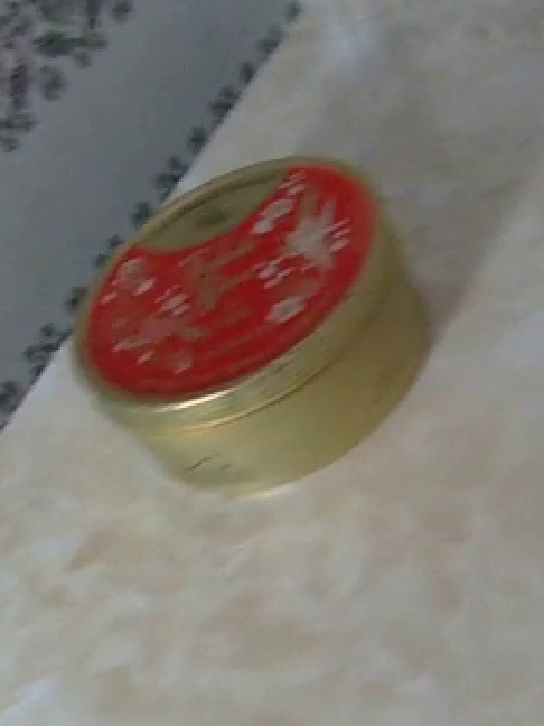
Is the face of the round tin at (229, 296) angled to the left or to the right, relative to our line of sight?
left
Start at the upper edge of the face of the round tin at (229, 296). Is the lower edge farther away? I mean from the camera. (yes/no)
no
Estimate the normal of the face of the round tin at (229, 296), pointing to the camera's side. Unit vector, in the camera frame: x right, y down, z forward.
(-0.42, -0.65, -0.63)
